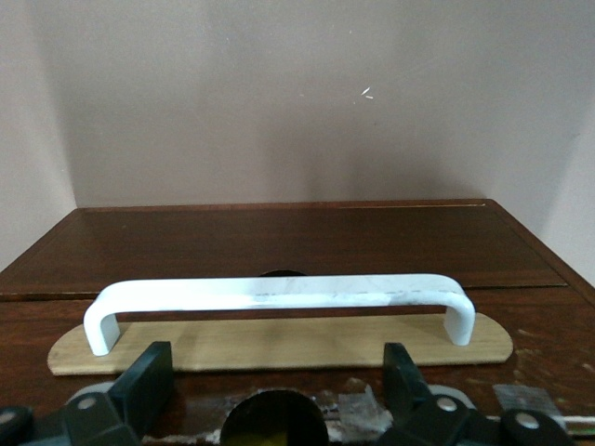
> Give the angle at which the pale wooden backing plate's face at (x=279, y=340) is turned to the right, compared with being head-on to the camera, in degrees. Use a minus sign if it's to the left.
-4
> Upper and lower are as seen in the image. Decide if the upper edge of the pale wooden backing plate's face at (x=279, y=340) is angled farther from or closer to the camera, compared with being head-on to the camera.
farther
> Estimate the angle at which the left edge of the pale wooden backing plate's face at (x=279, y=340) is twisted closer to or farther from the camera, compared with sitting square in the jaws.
0 degrees
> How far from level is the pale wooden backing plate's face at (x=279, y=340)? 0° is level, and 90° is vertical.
89 degrees
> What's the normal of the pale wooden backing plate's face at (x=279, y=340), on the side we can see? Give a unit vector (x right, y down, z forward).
[-0.02, -0.87, -0.50]
